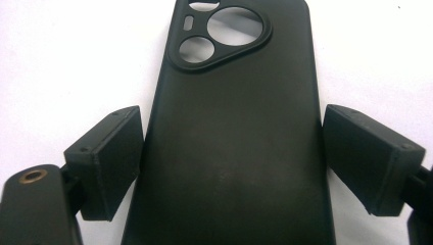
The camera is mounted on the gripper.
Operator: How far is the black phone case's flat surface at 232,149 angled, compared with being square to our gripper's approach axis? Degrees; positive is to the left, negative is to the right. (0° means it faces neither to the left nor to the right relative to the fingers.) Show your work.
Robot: Normal (right, down, forward): (-0.03, -0.38, -0.92)
Fingers: (-0.01, -0.31, 0.95)
Result: 3
